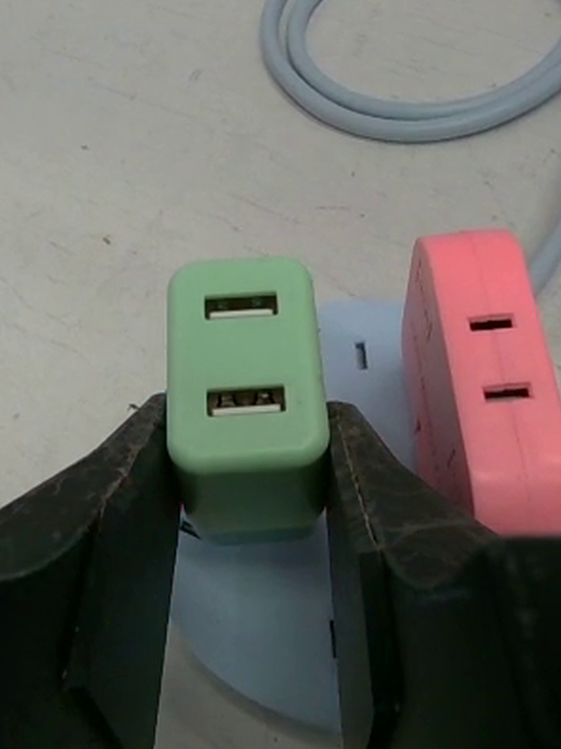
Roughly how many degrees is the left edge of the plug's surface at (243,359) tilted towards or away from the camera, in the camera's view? 3° away
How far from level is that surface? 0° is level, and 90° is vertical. 9°
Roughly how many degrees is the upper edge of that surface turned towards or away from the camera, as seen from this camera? 28° away
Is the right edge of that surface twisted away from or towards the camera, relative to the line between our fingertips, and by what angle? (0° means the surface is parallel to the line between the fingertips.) 0°
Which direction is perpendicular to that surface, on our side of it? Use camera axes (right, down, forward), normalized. x=-0.01, y=-0.45, z=-0.90
